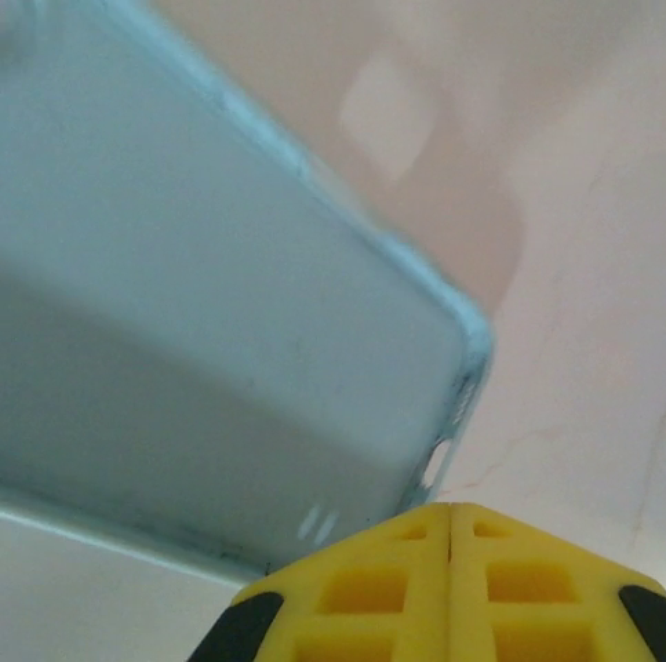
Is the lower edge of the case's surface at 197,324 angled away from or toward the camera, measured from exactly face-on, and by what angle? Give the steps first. Normal (right, down, forward): [0.47, 0.03, -0.88]
Result: 1° away
